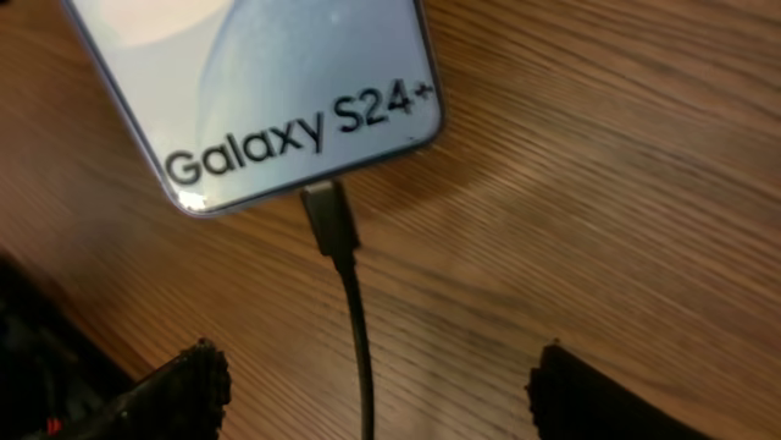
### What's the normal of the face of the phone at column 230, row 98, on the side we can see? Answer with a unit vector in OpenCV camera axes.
x=0.05, y=0.37, z=-0.93

